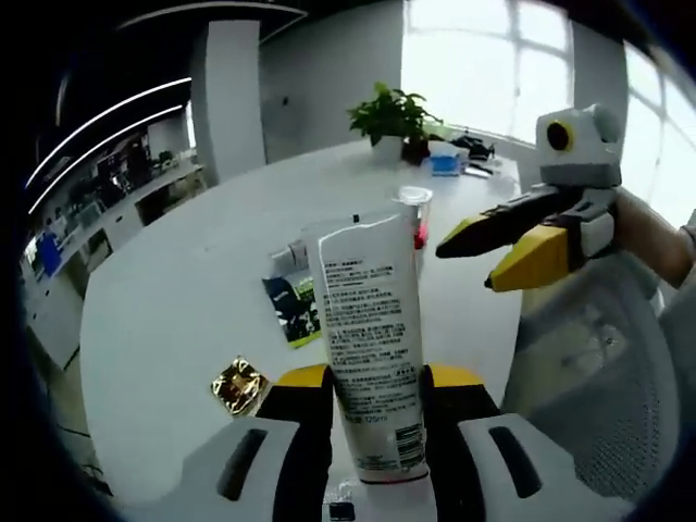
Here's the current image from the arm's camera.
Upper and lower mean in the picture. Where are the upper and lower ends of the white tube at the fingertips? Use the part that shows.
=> [363, 209] and [390, 482]
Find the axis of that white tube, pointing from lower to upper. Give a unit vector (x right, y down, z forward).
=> x=-0.09, y=-0.99, z=0.04
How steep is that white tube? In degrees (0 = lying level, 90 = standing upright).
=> 51°
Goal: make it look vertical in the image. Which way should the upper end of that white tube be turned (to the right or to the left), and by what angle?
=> Turn it right by 6°
